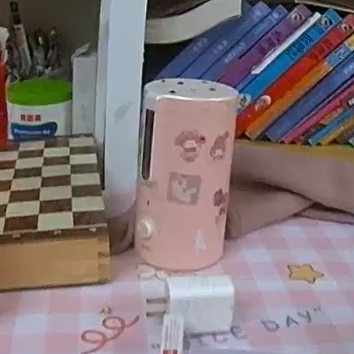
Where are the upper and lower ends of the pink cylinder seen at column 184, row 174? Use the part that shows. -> column 194, row 79 and column 175, row 270
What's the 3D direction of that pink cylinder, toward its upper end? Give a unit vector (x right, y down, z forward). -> [0.08, -0.93, -0.35]
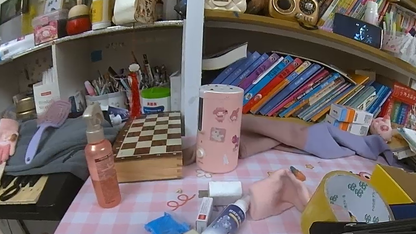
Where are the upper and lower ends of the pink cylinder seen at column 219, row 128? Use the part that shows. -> column 222, row 84 and column 216, row 173
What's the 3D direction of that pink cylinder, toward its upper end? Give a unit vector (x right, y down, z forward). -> [0.04, -0.95, -0.30]
